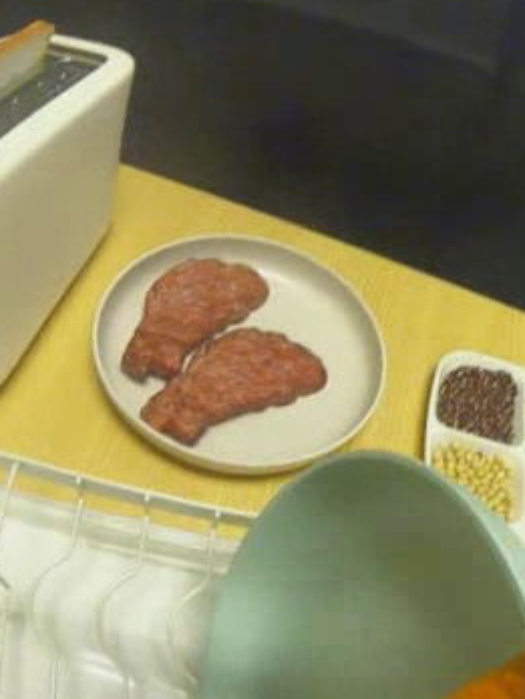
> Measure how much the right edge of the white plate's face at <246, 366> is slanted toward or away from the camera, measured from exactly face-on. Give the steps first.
Normal (right, down, forward): [0.25, -0.59, -0.76]
Result: Away by 16 degrees.
